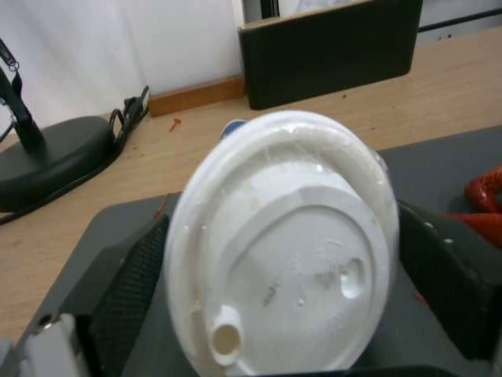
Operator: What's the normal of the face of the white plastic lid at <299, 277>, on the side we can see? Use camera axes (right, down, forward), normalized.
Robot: x=0.18, y=0.26, z=-0.95
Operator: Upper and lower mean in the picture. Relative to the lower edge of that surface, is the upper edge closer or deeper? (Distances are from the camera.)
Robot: closer
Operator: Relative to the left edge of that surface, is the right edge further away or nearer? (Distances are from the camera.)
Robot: further away
